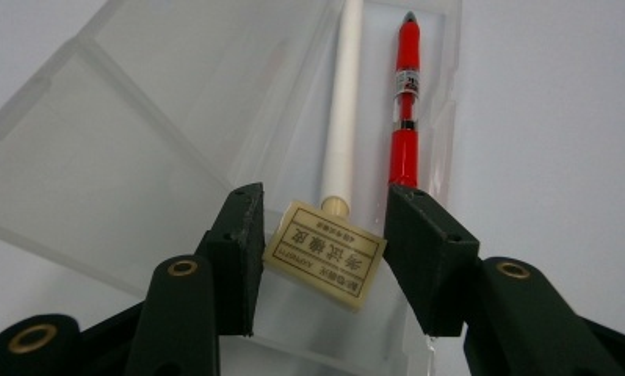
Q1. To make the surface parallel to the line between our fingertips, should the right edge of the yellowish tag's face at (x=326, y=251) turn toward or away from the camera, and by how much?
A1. turn it away from the camera by 3 degrees

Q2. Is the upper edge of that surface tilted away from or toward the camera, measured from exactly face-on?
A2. away

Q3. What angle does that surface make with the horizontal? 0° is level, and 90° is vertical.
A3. 10 degrees

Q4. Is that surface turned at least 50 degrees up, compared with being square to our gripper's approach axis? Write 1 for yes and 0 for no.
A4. 0

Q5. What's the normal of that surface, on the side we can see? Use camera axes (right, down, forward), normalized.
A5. x=0.00, y=-0.32, z=-0.95

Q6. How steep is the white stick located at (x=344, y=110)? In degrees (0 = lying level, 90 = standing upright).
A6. 1 degree

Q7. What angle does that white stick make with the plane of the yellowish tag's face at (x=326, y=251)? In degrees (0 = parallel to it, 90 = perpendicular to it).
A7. 11 degrees

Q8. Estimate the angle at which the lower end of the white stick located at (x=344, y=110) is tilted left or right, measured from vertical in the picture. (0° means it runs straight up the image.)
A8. left by 5 degrees

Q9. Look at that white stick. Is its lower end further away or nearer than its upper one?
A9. nearer

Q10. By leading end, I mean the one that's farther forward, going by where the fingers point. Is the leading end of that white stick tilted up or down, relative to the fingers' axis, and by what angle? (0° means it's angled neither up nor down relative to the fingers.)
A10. up by 43 degrees

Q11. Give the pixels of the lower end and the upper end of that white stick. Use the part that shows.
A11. (x=336, y=206) and (x=353, y=0)

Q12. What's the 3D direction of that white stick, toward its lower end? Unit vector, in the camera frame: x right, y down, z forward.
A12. x=-0.11, y=0.86, z=-0.49

